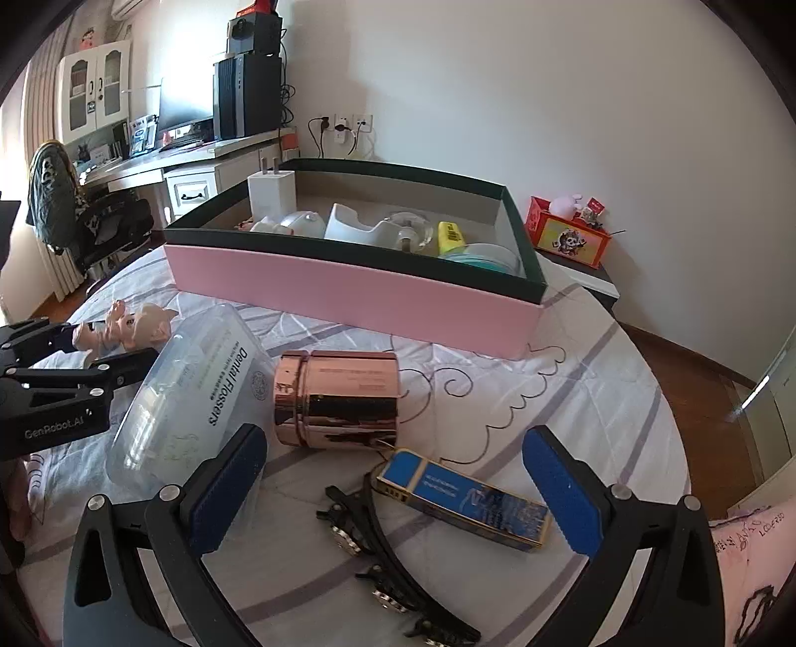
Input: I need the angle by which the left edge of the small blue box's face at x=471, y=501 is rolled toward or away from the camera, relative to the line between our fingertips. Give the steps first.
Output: Normal (right, down, forward): (0.05, -0.75, -0.66)
Line between the fingertips: (1.00, 0.00, 0.02)
Result: Toward the camera by 2 degrees.
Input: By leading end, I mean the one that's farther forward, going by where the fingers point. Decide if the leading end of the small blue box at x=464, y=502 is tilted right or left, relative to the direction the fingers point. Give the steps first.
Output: Ends: left x=383, y=464; right x=547, y=533
Axis, right to left (right, down, forward): (-0.88, -0.34, 0.33)
Fingers: (-0.02, -0.20, 0.98)
Result: Left.
